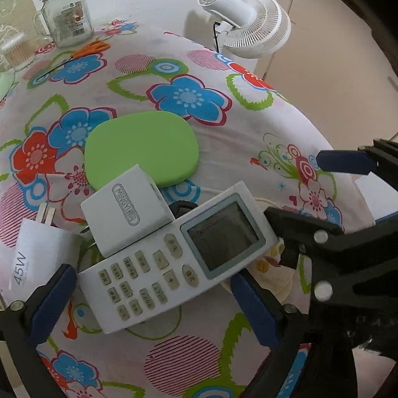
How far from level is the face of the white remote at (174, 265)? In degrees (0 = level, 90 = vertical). 7°
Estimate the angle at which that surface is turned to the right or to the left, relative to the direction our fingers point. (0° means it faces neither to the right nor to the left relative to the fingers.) 11° left
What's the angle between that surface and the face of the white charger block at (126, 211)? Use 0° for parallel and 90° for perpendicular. 1°
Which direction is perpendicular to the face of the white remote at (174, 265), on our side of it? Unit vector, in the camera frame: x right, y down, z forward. x=0.08, y=-0.26, z=-0.96
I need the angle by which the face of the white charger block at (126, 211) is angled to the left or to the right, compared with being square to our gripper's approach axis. 12° left
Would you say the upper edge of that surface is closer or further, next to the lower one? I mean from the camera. further
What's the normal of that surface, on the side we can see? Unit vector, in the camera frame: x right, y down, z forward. x=0.06, y=-0.26, z=-0.96
